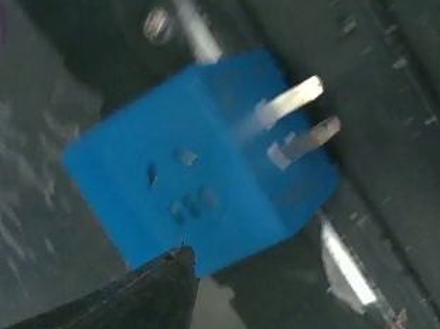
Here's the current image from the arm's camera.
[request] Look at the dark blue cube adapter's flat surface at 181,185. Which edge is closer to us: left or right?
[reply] Right.
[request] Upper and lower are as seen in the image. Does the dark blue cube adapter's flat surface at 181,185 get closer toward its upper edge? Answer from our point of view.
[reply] Yes.
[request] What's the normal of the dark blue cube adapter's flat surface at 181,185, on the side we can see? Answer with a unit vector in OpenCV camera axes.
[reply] x=-0.45, y=0.25, z=-0.86
